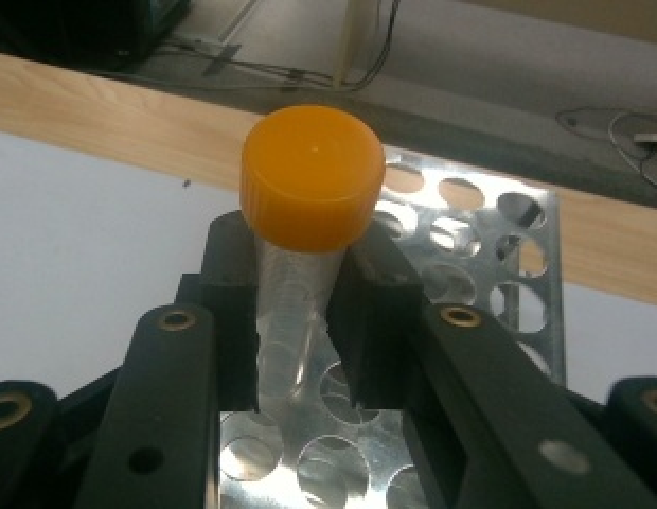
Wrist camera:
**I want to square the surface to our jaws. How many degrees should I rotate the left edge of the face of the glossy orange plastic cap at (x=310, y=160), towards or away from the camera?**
0 degrees

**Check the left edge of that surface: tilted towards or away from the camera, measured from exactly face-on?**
towards the camera

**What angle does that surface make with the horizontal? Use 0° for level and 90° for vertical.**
2 degrees

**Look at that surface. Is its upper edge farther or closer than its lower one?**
farther

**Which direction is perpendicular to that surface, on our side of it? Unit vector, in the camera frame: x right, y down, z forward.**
[0.14, -0.58, -0.81]

